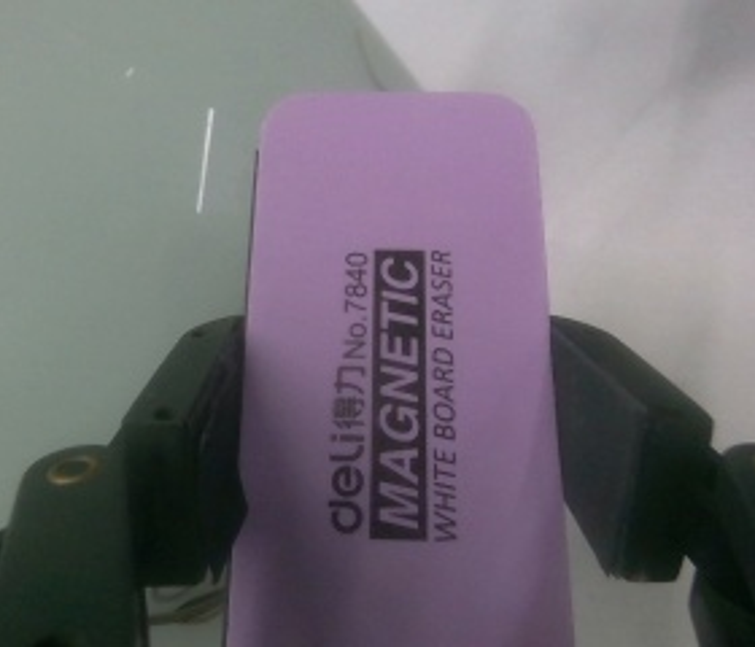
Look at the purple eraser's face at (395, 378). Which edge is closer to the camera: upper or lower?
The lower edge

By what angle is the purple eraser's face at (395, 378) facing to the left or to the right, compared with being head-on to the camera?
5° to the right

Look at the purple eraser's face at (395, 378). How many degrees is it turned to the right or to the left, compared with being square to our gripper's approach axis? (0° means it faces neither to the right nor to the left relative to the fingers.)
1° to the left

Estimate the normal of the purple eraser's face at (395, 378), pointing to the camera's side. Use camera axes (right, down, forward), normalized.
x=0.06, y=-0.24, z=-0.97

